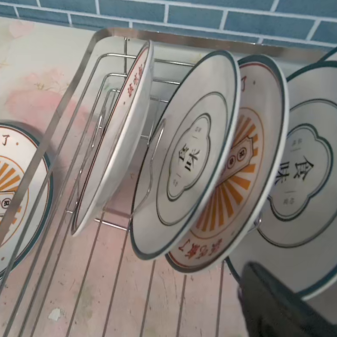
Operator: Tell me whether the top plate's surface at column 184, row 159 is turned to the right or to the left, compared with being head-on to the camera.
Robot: To the left.
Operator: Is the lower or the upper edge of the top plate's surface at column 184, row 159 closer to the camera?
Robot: The lower edge.
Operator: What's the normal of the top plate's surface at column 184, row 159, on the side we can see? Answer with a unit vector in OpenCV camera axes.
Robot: (-0.85, -0.37, -0.36)
